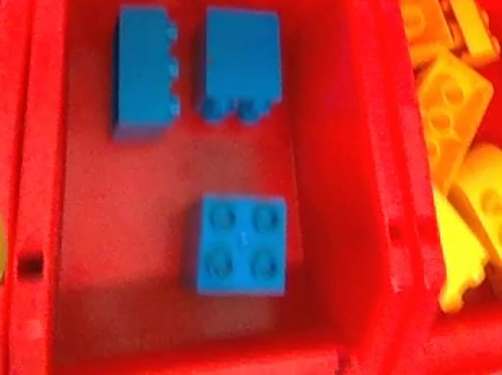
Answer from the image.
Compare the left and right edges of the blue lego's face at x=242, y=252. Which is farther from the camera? Right
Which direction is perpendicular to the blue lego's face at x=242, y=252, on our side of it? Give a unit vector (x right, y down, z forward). [0.25, -0.11, -0.96]
